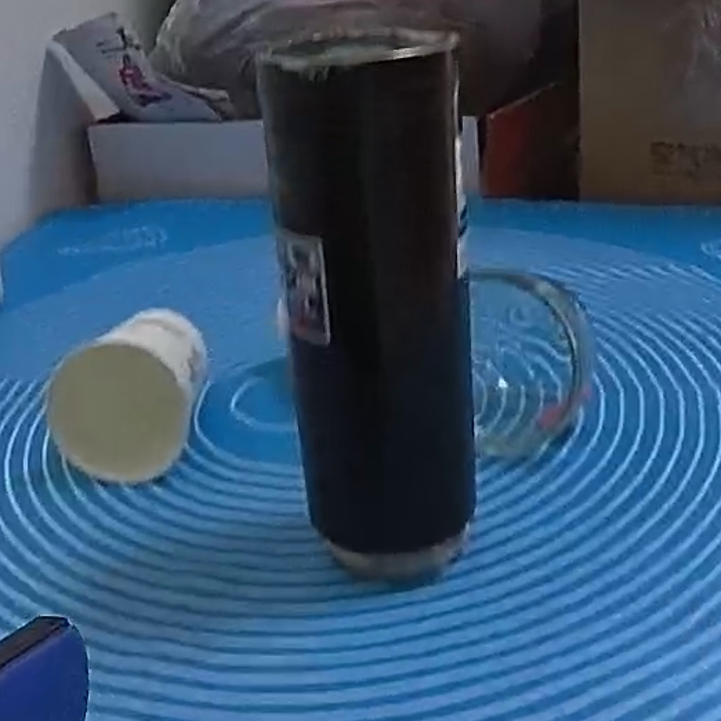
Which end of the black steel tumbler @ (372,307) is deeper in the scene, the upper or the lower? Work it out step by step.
Ends: lower (397,580); upper (350,35)
Axis, upper to lower (right, down, forward): (0.09, 0.90, 0.43)
Result: lower
